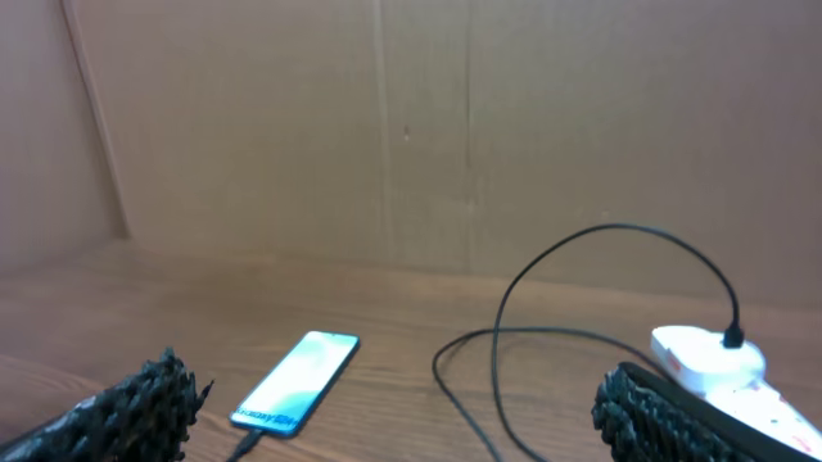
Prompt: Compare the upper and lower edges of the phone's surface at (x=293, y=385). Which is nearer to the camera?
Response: lower

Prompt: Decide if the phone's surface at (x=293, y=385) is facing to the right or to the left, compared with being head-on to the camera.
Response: left

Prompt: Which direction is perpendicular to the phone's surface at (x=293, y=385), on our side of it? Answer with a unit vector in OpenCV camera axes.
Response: (-0.09, -0.94, -0.34)

